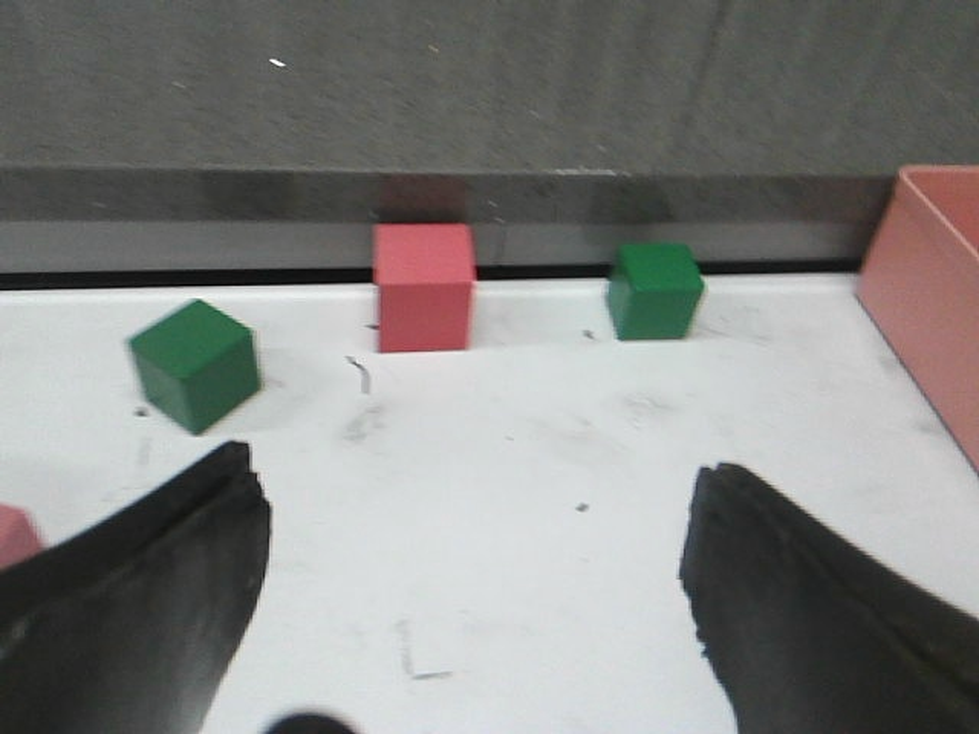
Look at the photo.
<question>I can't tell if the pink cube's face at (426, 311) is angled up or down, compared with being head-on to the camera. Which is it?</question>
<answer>Down.</answer>
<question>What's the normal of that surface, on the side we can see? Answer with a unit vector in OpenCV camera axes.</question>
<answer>(0.11, 0.74, -0.66)</answer>
